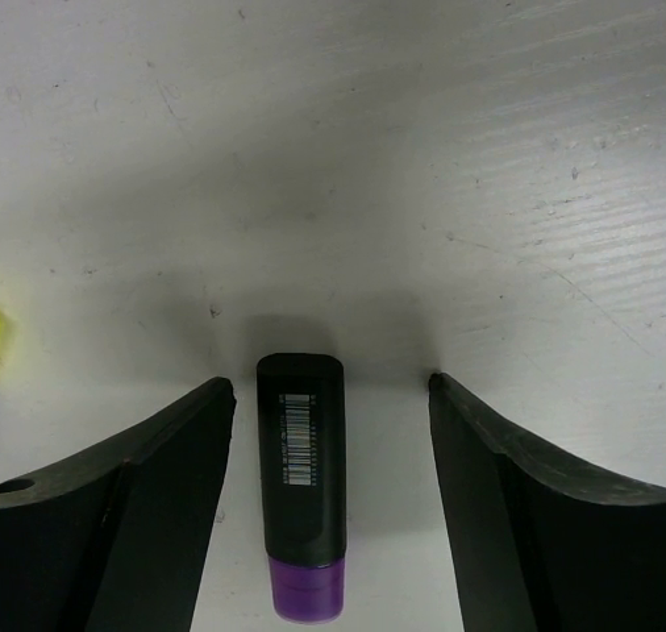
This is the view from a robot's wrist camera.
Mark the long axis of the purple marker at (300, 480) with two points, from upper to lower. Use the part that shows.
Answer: (294, 353) and (307, 623)
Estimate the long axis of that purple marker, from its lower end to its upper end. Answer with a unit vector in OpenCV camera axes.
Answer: x=-0.01, y=-0.93, z=-0.37
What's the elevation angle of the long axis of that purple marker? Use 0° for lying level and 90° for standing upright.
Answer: 8°
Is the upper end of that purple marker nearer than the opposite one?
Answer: Yes
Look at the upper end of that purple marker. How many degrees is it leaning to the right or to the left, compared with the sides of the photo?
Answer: To the left by 3°
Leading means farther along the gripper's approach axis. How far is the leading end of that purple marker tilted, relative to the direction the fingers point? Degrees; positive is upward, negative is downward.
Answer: 62
